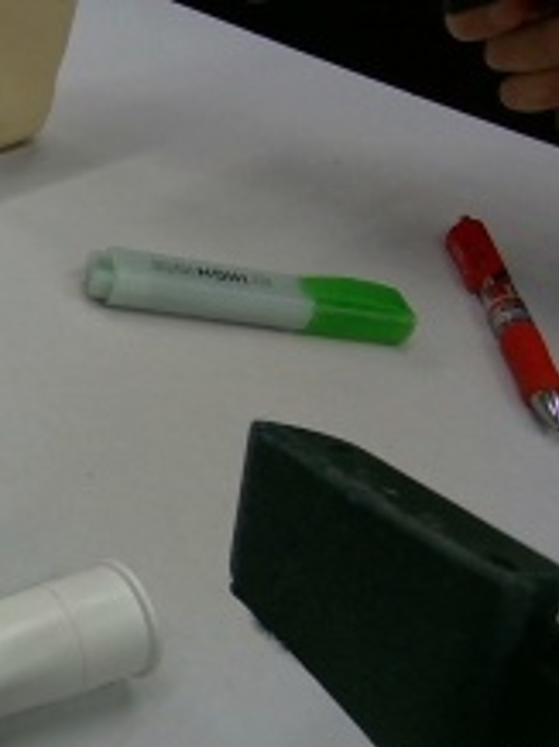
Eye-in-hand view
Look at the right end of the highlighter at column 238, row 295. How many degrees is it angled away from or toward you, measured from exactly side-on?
Away from me by 24 degrees.
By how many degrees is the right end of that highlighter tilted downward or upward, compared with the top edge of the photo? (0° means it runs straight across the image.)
Downward by 8 degrees.
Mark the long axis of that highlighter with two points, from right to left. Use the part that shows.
column 415, row 320 and column 86, row 273
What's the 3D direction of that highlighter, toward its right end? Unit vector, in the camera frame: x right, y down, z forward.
(0.88, 0.15, 0.46)
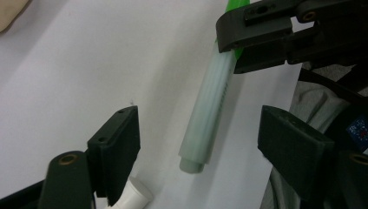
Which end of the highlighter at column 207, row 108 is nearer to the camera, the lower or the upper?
The lower end.
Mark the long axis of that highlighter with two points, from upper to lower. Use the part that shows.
column 226, row 44 and column 188, row 173
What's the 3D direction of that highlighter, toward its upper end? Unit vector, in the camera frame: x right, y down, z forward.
(0.30, -0.93, 0.20)
